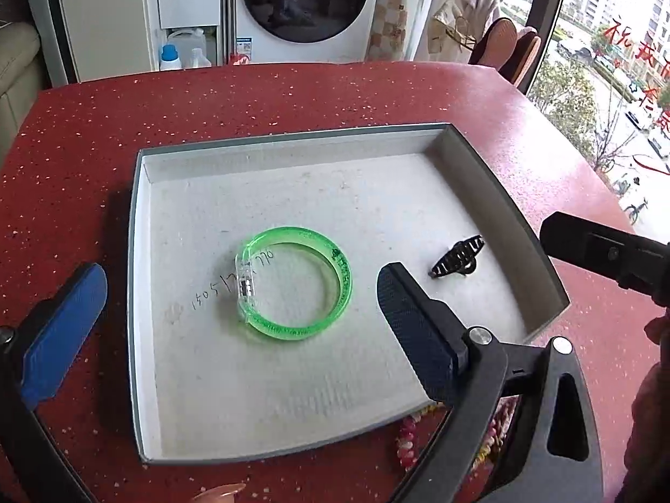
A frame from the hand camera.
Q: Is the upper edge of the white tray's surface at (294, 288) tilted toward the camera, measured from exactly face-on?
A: No
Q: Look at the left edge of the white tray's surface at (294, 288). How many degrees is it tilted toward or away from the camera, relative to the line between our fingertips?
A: 0°
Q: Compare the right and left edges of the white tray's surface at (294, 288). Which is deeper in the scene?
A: Right
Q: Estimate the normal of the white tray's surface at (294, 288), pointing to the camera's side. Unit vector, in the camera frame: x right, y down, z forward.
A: [0.23, -0.52, -0.82]
